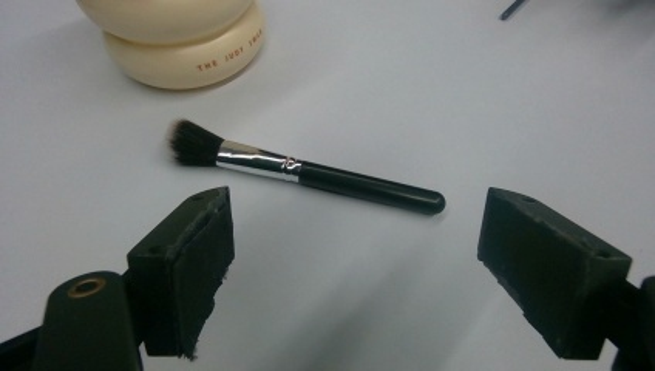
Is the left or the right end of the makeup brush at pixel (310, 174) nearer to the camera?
The right end.
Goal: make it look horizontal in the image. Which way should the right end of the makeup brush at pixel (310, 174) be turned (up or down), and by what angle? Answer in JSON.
{"turn": "up", "degrees": 14}
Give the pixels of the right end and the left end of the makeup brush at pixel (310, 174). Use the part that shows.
(444, 206) and (169, 140)
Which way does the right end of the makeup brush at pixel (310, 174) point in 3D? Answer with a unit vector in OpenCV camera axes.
x=0.96, y=0.24, z=-0.12
